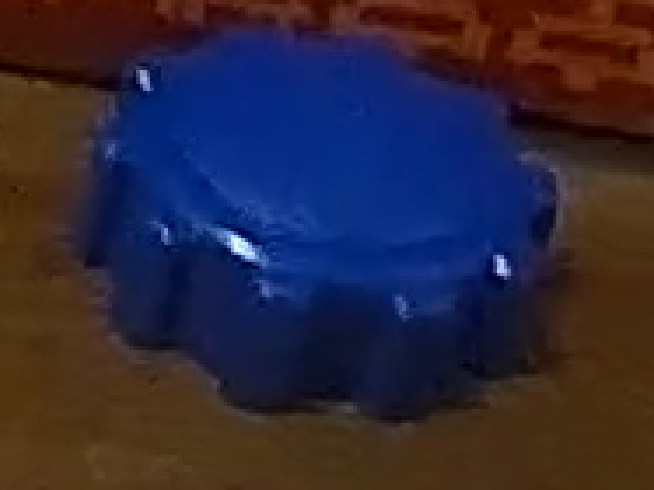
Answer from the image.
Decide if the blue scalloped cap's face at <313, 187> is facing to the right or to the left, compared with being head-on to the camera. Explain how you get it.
Normal (right, down, forward): x=0.21, y=-0.77, z=-0.60
Result: right
